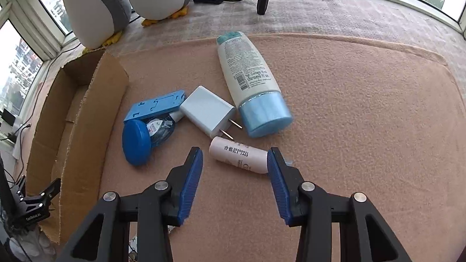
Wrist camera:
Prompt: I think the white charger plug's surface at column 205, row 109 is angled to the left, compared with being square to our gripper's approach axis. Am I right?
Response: yes

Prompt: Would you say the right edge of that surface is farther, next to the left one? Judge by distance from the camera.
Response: no

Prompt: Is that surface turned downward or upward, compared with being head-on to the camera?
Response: up

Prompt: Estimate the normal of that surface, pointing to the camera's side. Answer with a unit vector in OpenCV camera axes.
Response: [-0.19, -0.35, -0.92]

